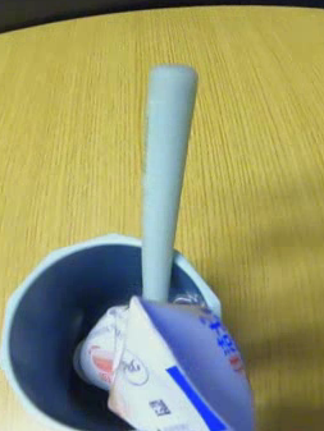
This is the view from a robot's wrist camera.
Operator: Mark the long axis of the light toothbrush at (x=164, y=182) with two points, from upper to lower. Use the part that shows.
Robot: (x=172, y=64) and (x=153, y=300)
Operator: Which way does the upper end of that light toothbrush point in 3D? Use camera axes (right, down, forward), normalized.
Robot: (0.07, -0.88, -0.48)
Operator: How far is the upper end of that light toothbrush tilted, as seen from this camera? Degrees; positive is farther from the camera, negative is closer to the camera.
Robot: -26
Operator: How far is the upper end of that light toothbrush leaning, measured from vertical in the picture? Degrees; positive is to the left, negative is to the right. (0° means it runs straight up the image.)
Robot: -5
